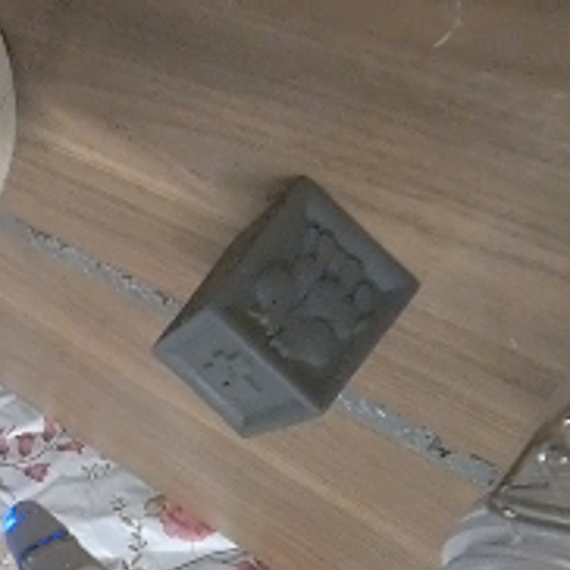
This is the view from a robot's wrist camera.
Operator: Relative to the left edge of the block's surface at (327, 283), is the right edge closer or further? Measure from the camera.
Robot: further
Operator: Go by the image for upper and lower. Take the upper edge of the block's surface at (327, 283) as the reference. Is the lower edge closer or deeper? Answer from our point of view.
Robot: closer
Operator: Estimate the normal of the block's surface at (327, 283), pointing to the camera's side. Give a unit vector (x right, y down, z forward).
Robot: x=0.44, y=-0.31, z=-0.84
